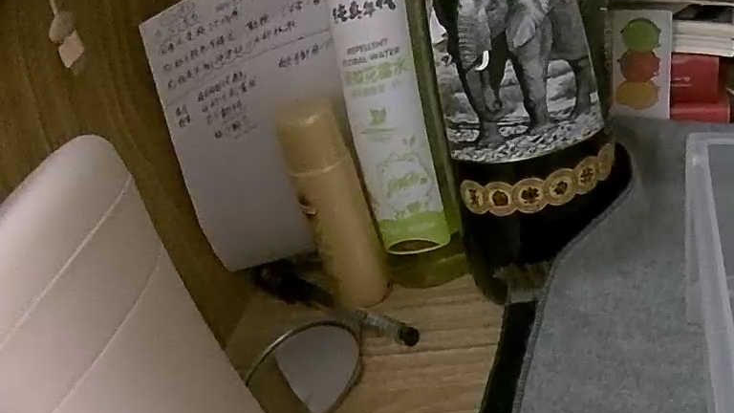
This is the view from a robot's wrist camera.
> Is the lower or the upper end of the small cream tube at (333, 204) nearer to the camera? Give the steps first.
Ends: upper (306, 97); lower (369, 309)
Axis, lower to upper (right, down, forward): (-0.30, -0.86, -0.42)
Result: upper
